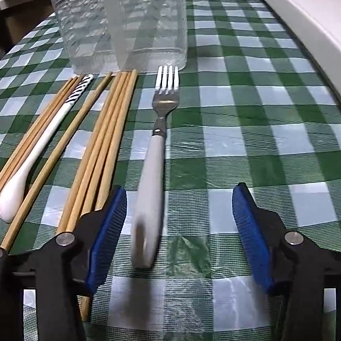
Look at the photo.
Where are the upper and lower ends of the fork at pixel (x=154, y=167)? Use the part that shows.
(x=171, y=66) and (x=140, y=268)
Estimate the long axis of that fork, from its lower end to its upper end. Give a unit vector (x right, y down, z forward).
(0.08, -0.78, 0.62)
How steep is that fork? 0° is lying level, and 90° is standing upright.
3°
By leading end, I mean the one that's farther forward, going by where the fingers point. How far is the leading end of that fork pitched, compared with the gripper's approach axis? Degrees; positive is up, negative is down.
27
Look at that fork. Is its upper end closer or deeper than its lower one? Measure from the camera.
deeper
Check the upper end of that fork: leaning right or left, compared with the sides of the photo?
right
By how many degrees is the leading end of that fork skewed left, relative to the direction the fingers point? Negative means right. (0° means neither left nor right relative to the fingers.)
-3
